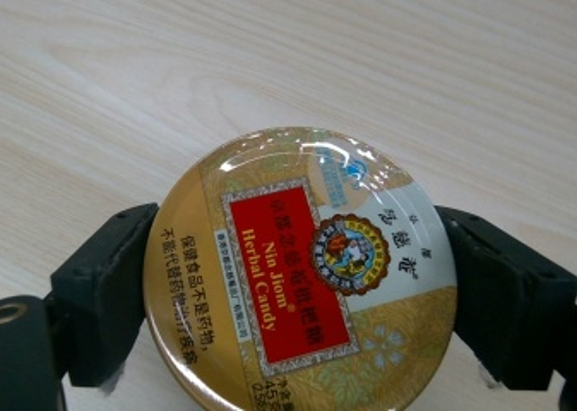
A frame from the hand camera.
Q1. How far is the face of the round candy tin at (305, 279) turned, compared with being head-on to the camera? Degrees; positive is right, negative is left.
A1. 9

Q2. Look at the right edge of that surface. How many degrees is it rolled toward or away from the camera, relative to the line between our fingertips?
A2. 2 degrees away from the camera

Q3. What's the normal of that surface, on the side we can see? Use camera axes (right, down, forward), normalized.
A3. (0.11, -0.28, -0.95)

